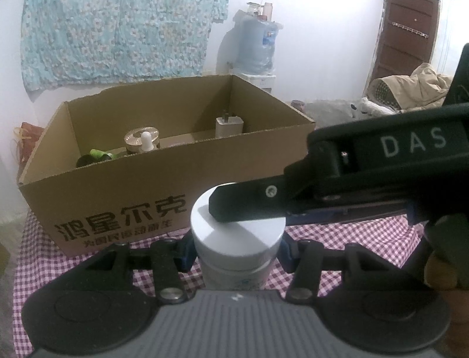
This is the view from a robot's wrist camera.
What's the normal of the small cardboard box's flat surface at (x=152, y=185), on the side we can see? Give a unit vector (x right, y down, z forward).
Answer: x=0.44, y=0.60, z=-0.67
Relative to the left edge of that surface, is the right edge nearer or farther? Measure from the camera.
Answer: Farther.
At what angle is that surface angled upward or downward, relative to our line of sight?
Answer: 39° down.
